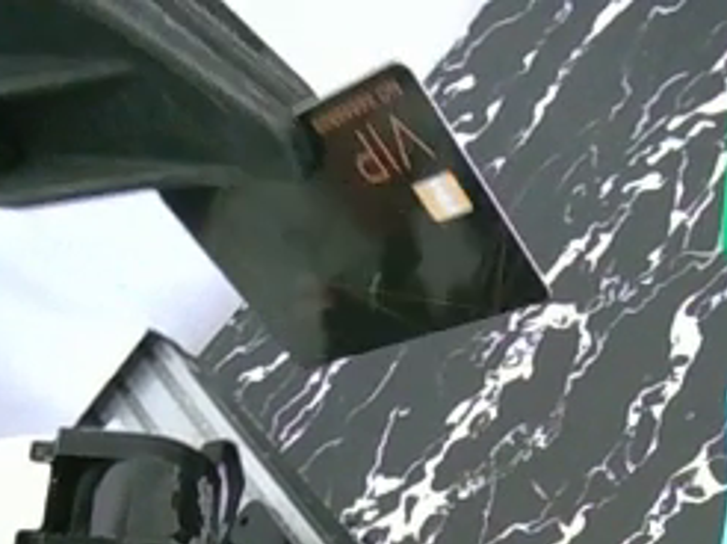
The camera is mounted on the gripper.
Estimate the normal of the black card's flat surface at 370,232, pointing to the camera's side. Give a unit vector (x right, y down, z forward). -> [-0.46, 0.59, -0.67]
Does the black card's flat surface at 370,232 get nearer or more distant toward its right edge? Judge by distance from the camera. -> Nearer.
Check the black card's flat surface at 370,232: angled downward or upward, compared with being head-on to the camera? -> Down.
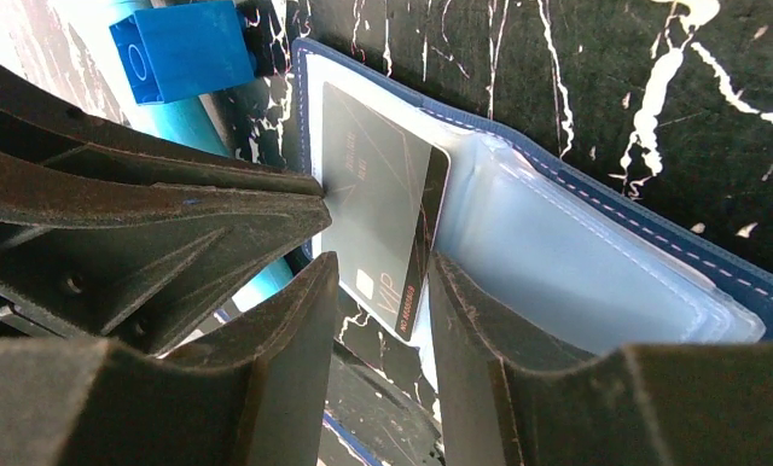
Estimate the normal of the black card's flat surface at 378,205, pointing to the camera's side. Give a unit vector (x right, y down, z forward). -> [-0.72, 0.41, -0.56]
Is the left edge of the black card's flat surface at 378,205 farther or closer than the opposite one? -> Farther.
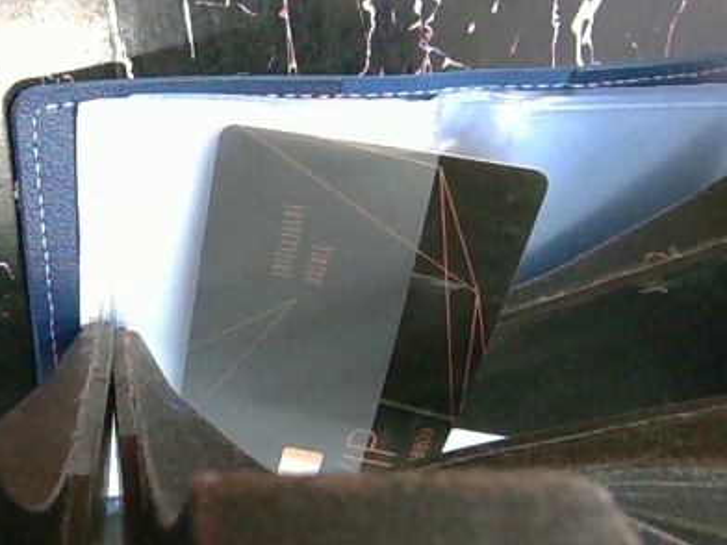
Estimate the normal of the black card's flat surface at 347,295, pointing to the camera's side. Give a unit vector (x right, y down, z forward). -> [-0.08, 0.45, -0.89]
